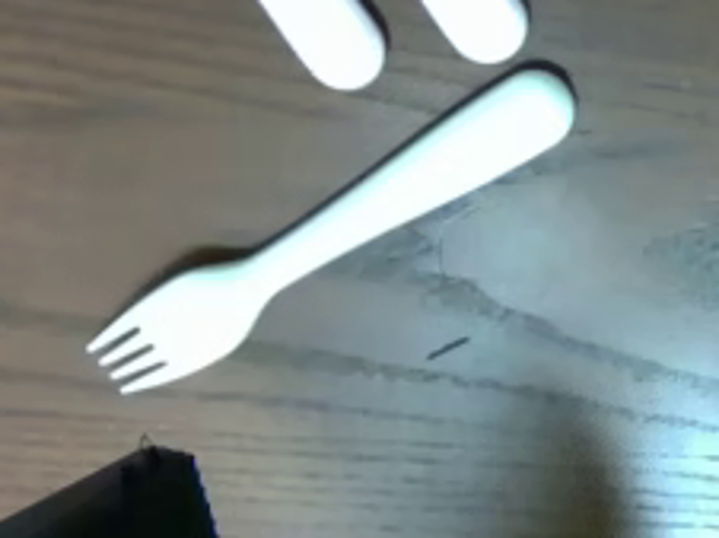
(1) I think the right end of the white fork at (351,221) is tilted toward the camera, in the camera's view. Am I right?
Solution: yes
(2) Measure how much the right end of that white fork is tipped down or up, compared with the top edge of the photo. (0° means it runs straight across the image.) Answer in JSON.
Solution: {"direction": "up", "degrees": 32}
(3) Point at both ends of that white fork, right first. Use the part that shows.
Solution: (566,86) and (106,375)
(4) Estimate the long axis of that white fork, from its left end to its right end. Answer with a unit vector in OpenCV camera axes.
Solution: x=0.79, y=-0.50, z=-0.36
